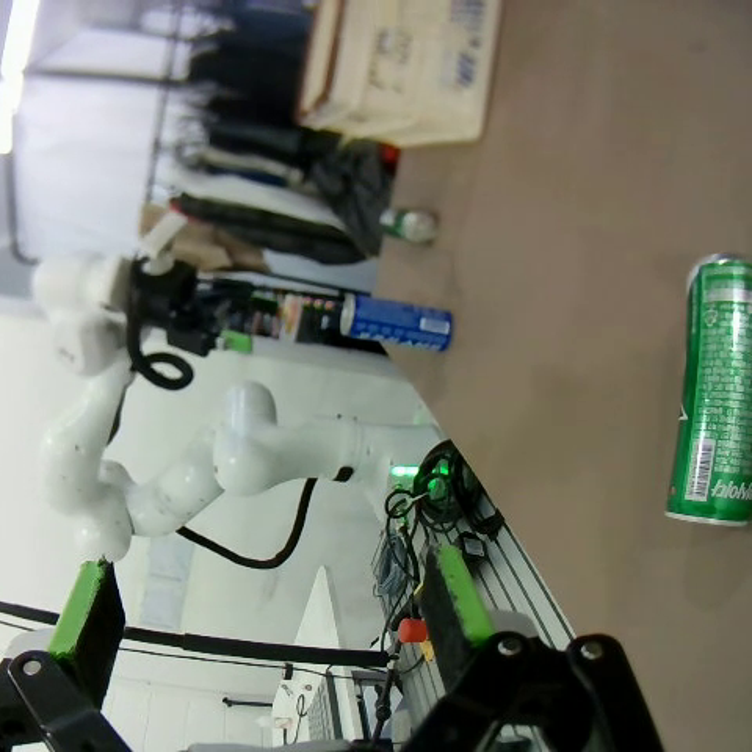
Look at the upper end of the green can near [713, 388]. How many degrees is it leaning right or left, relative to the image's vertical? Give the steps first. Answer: Ends: upper [711, 254]; lower [700, 522]
Result: 2° right.
